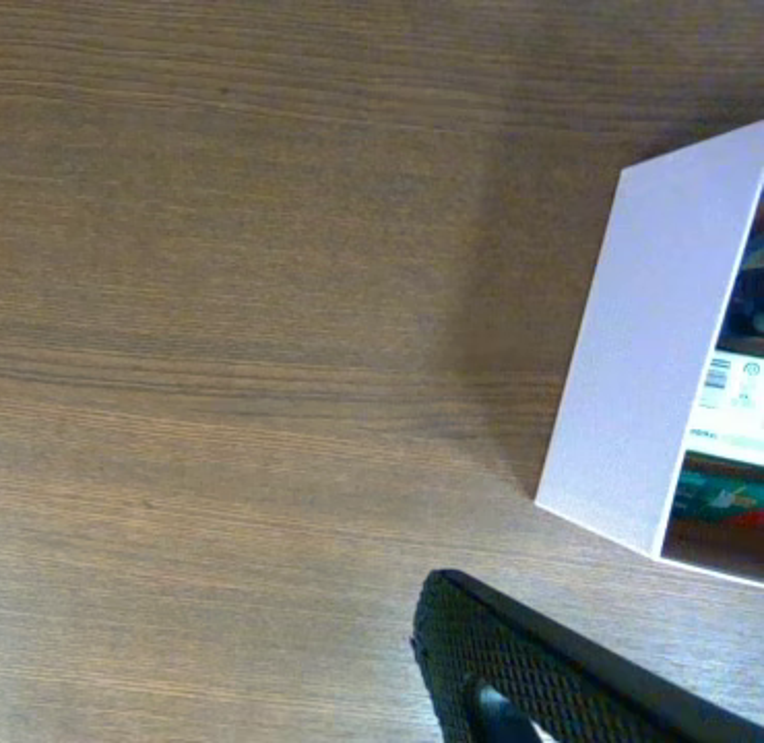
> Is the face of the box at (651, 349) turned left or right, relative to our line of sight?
left
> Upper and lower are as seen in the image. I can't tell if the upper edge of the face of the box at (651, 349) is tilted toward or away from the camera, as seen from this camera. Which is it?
away
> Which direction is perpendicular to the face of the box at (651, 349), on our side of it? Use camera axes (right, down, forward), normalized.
x=-0.94, y=-0.20, z=-0.28
